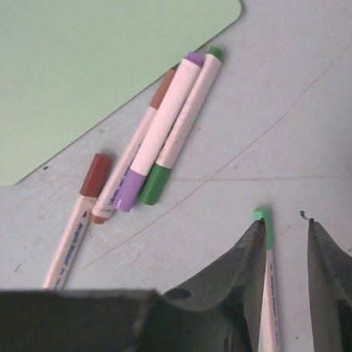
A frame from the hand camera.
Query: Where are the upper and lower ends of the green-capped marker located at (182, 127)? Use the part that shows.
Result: (220, 49) and (145, 204)
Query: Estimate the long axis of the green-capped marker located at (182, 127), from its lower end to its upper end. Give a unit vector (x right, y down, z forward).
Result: x=0.41, y=-0.90, z=-0.13
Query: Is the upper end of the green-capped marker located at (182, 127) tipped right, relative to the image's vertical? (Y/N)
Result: Y
